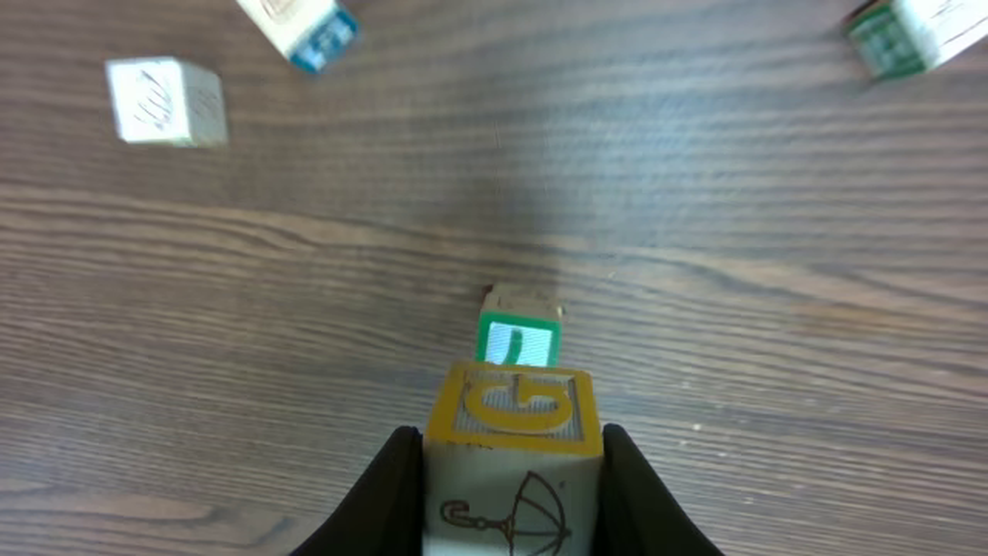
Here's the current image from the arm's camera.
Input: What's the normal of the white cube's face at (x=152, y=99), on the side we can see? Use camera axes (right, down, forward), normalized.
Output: [-0.05, 0.17, -0.98]
